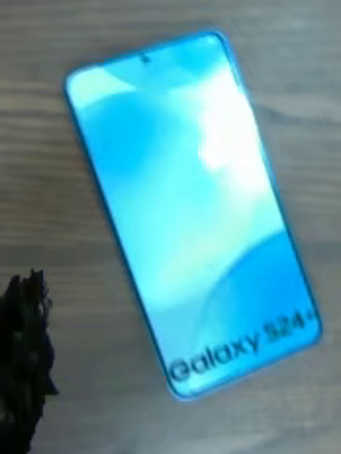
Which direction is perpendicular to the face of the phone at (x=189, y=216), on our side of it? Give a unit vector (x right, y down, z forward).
[-0.01, 0.14, -0.99]

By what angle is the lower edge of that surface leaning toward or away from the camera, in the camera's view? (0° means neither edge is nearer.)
7° away from the camera

